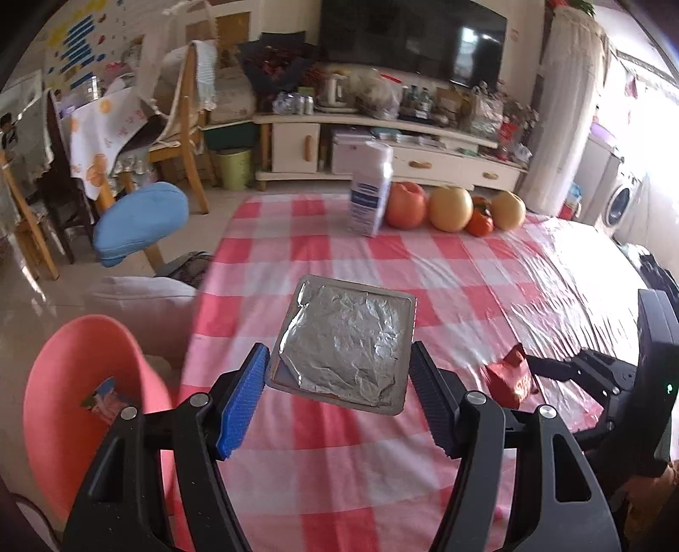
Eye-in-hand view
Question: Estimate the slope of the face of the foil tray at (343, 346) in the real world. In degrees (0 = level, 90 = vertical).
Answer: 12 degrees.

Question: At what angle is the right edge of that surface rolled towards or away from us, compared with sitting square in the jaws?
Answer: 2 degrees away.

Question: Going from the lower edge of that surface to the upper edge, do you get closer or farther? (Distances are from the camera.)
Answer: Farther.

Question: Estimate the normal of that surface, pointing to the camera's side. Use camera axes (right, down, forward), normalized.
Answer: (0.05, -0.55, -0.83)

